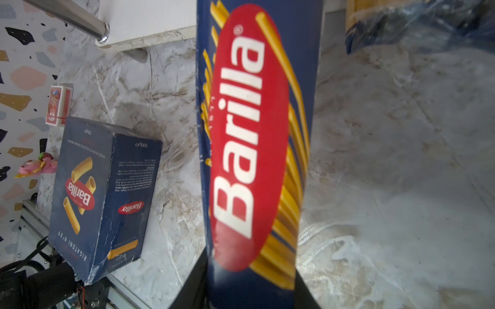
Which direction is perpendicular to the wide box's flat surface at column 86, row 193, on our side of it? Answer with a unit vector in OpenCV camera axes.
x=-0.40, y=-0.02, z=-0.92
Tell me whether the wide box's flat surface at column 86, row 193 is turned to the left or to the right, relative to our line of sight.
left
